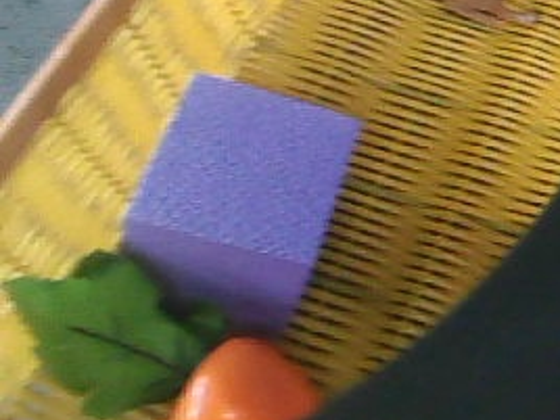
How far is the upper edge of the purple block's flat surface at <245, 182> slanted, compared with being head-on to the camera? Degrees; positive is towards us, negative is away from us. -30
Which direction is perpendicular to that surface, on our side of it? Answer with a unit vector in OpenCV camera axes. (0.15, -0.47, -0.87)
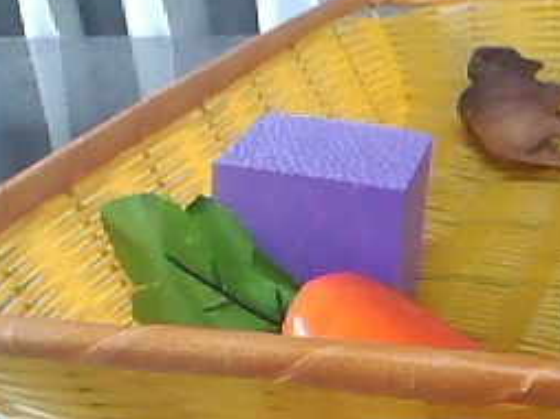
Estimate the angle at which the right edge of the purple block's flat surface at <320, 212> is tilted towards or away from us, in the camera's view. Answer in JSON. {"direction": "towards", "degrees": 13}
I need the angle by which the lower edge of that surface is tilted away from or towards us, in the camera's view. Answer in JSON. {"direction": "away", "degrees": 14}
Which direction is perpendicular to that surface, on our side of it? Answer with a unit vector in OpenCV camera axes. (-0.25, 0.23, -0.94)
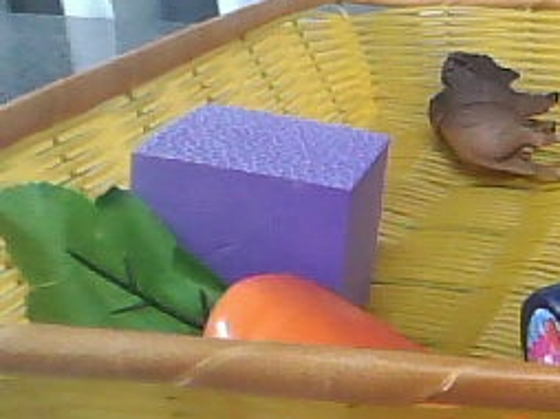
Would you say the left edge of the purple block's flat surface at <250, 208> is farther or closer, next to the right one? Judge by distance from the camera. farther
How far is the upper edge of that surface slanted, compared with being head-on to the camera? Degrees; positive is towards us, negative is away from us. 12
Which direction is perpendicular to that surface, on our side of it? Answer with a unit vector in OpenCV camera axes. (-0.24, 0.21, -0.95)
